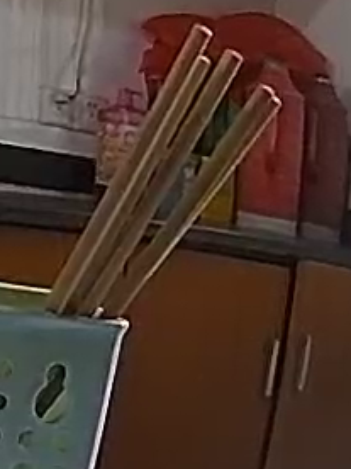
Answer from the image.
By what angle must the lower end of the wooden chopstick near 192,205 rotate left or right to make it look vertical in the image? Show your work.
Ends: lower 106,318; upper 274,90
Result: Turn it 36 deg right.
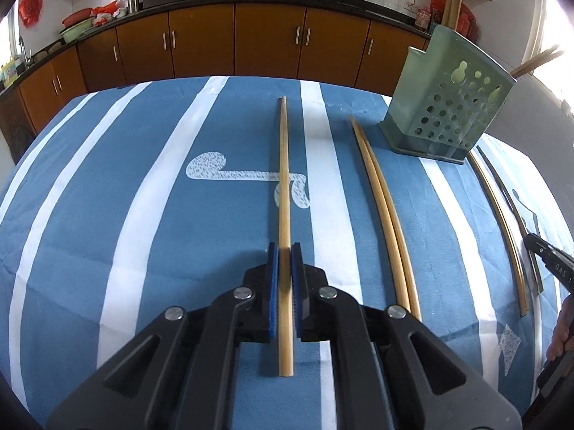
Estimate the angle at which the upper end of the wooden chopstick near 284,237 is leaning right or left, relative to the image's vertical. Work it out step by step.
Ends: upper 283,96; lower 285,376
Result: 0 deg.
